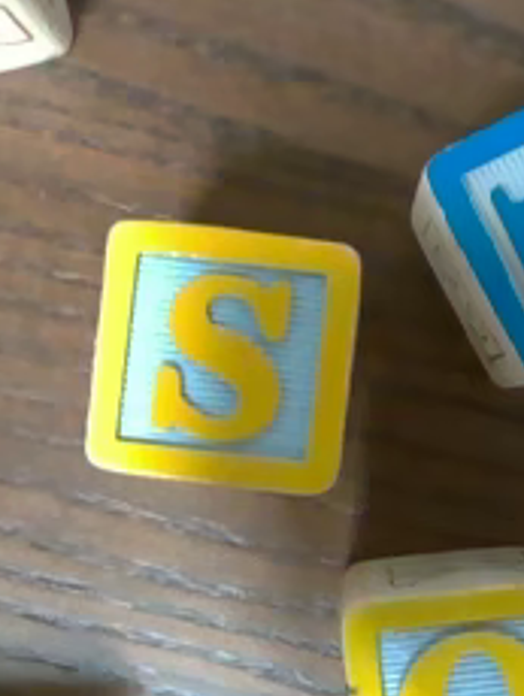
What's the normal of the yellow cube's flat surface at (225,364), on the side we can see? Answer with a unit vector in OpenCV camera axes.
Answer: [-0.10, -0.07, -0.99]
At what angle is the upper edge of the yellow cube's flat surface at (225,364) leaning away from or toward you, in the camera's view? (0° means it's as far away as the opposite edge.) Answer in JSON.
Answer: {"direction": "away", "degrees": 3}
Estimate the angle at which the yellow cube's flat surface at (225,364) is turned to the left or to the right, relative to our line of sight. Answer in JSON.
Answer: {"direction": "left", "degrees": 8}
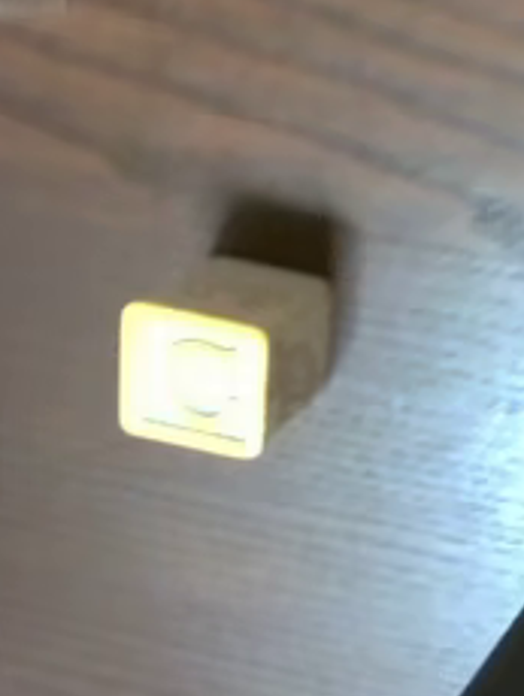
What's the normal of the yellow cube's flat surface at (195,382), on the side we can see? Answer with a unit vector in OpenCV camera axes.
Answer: [-0.47, 0.36, -0.80]
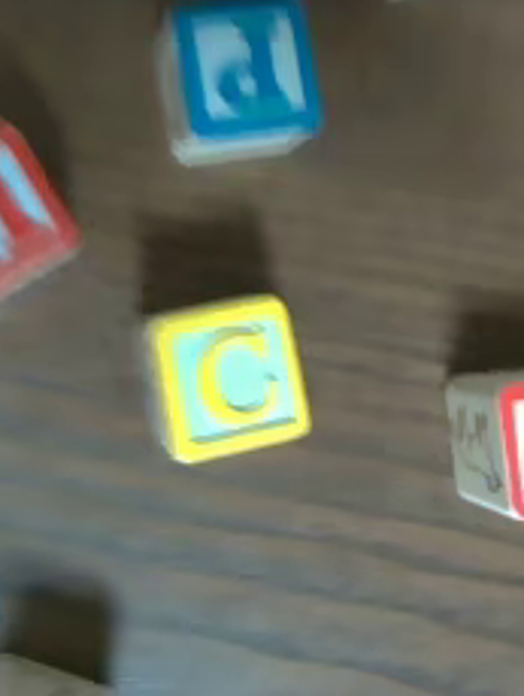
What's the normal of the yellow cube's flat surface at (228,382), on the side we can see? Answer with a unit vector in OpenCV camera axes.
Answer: [0.22, 0.06, -0.97]
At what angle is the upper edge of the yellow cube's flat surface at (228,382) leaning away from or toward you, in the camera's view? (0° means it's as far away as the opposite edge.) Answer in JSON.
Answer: {"direction": "toward", "degrees": 5}
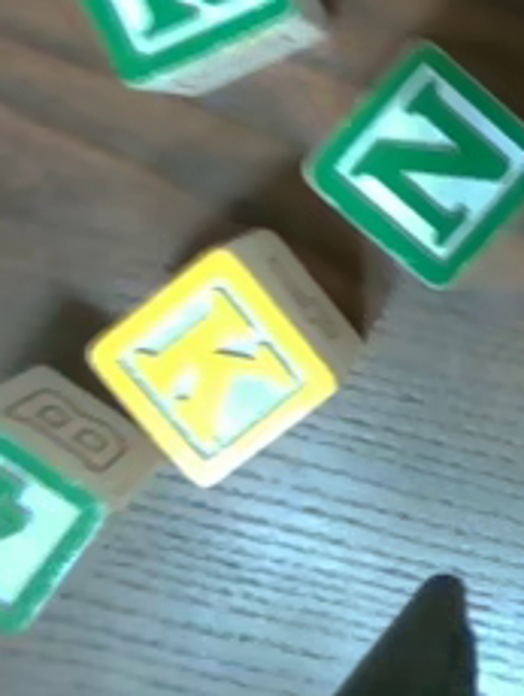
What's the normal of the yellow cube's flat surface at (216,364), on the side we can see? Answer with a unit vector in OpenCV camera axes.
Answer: [-0.24, 0.21, -0.95]
